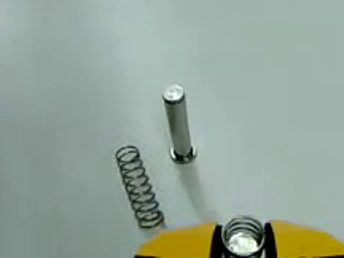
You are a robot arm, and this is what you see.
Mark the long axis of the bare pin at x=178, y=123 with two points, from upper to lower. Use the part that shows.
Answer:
x=172, y=85 and x=184, y=162
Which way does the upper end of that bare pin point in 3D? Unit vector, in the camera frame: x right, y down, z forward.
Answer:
x=-0.10, y=-0.60, z=-0.80
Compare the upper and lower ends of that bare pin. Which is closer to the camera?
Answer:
the upper end
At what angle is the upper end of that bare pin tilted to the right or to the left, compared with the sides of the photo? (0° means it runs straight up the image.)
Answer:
to the left by 9°
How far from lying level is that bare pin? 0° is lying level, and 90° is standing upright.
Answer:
89°
